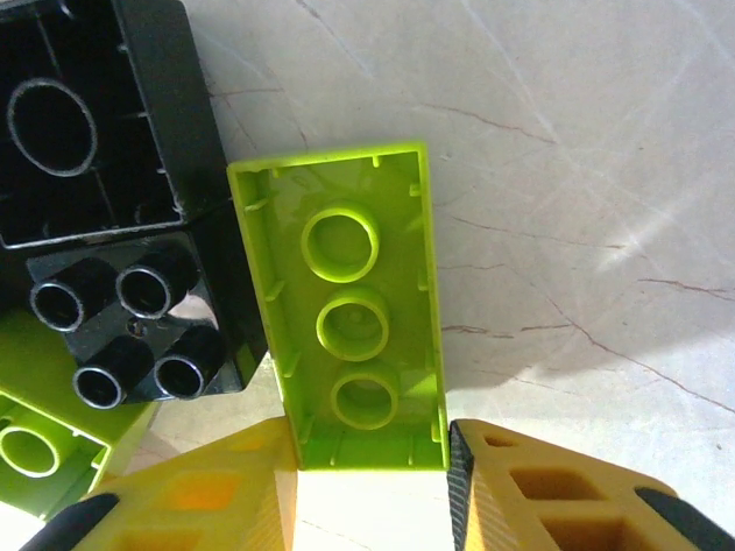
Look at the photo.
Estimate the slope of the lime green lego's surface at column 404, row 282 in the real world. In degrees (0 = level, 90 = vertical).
3°

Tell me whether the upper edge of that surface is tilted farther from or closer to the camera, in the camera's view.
Closer

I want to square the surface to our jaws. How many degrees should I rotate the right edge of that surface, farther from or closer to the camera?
Turn it 4° farther from the camera

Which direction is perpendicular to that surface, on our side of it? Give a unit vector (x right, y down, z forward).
x=-0.08, y=0.35, z=-0.93

